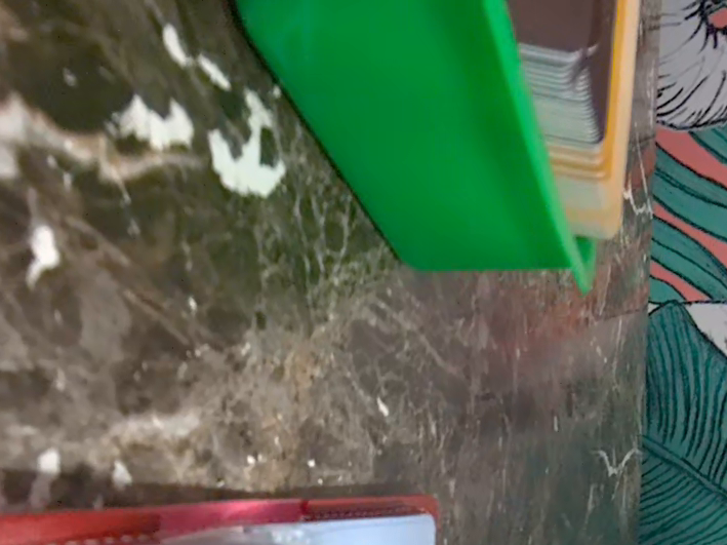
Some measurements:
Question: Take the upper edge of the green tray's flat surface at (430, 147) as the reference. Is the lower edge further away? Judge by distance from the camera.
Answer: Yes.

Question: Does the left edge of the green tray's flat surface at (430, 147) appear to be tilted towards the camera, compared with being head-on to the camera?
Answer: No.

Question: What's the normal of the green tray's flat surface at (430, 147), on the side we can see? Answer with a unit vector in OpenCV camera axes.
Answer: x=-0.28, y=0.88, z=-0.39

